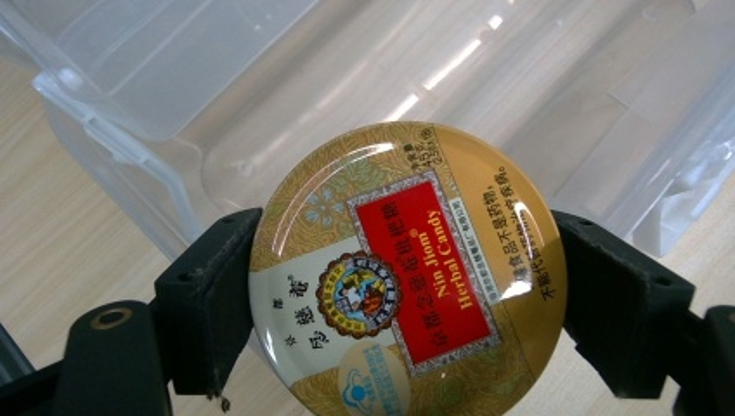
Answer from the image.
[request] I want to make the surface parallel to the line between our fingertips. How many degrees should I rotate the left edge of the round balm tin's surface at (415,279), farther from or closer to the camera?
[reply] 0°
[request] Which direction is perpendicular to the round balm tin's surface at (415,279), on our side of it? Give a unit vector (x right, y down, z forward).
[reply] (0.00, -0.09, -1.00)
